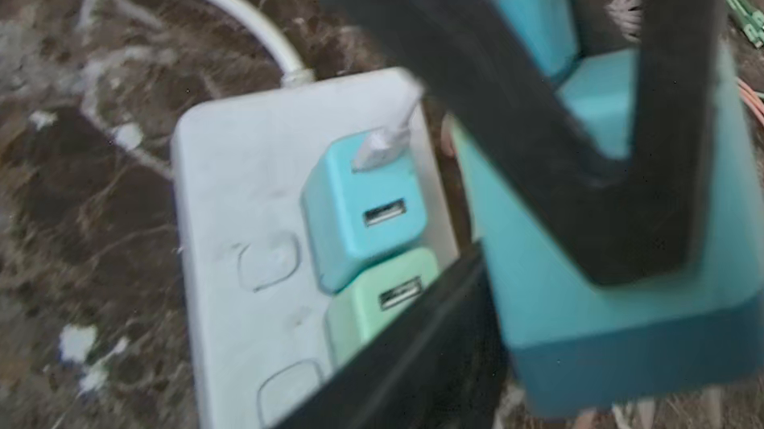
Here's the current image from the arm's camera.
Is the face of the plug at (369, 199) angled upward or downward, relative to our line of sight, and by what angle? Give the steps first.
Normal (right, down, forward): [0.13, -0.21, -0.97]
Result: 14 degrees up.
